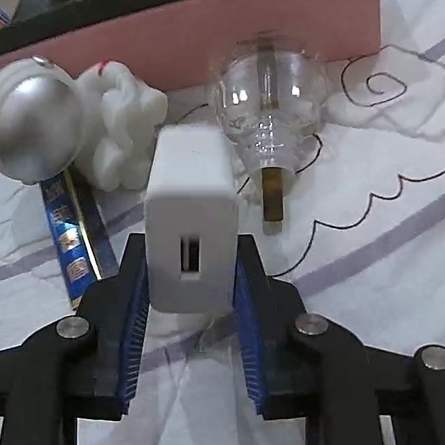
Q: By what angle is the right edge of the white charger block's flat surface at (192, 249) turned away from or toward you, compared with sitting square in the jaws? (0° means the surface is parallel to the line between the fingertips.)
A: 4° toward me
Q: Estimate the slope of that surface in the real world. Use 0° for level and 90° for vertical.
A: 50°
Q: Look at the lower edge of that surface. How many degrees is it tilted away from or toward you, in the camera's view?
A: 29° away from me
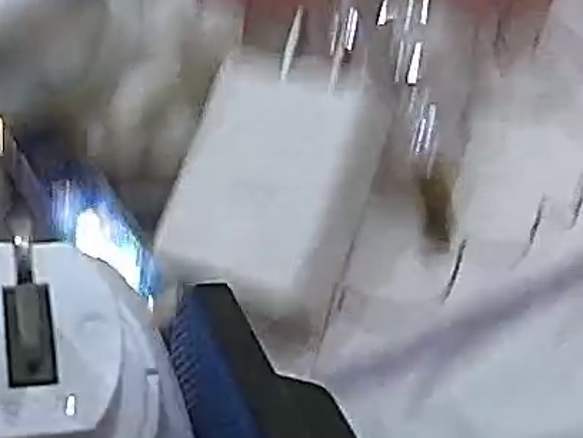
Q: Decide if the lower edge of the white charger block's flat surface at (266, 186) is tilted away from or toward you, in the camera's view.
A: toward me
